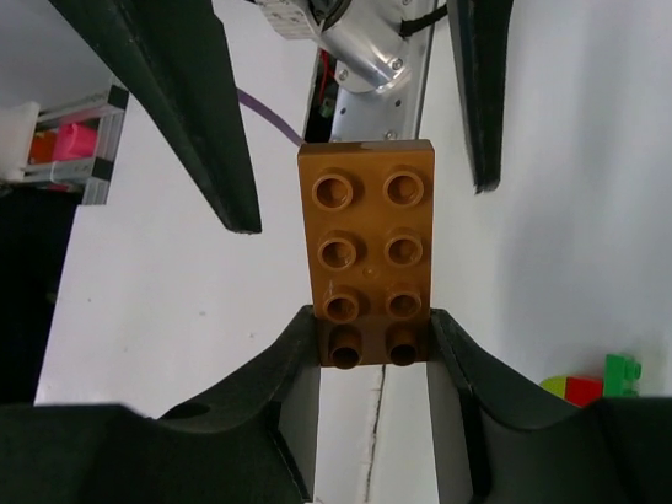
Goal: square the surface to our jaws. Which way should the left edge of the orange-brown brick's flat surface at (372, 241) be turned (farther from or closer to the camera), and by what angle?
turn it 4° farther from the camera
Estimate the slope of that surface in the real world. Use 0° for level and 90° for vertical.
54°
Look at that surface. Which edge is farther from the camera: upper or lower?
the lower edge
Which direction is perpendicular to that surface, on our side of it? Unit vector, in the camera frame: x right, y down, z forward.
[-0.02, 0.47, -0.88]
